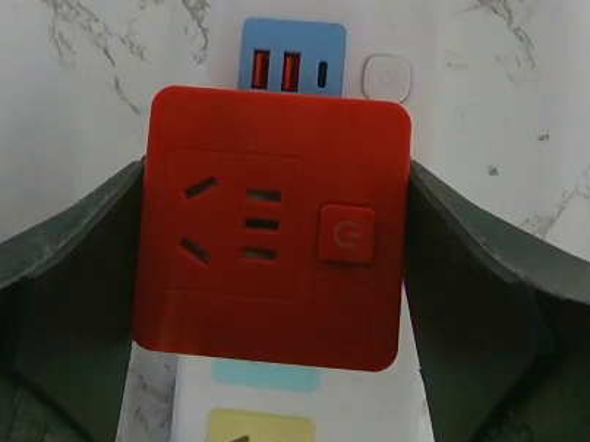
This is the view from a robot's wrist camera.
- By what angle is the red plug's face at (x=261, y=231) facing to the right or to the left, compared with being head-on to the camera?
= 4 degrees to the left
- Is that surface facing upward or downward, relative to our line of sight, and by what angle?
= 7 degrees downward
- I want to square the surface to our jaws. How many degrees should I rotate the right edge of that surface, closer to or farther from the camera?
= turn it 3 degrees farther from the camera
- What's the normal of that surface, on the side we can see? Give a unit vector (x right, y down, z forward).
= (-0.01, 0.10, -0.99)
